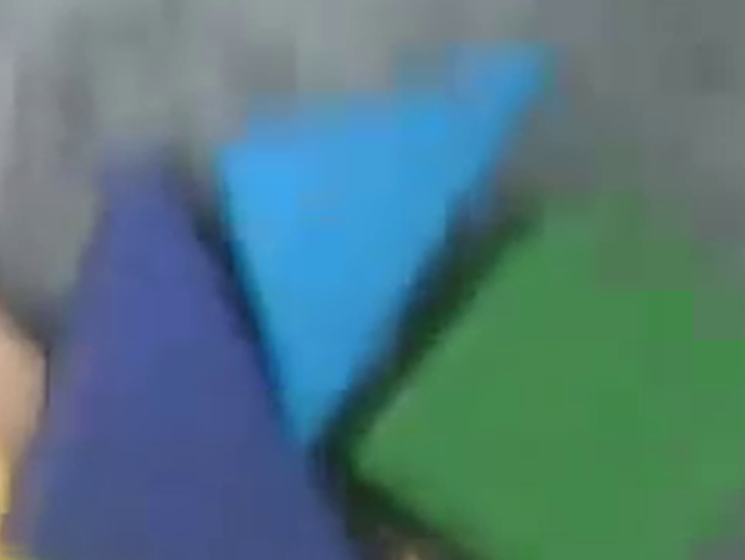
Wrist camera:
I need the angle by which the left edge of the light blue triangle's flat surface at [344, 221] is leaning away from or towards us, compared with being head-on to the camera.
towards by 13 degrees
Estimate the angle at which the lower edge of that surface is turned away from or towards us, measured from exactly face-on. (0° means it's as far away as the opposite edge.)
towards by 8 degrees
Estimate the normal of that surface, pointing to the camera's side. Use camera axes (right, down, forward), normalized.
[0.24, -0.09, -0.97]
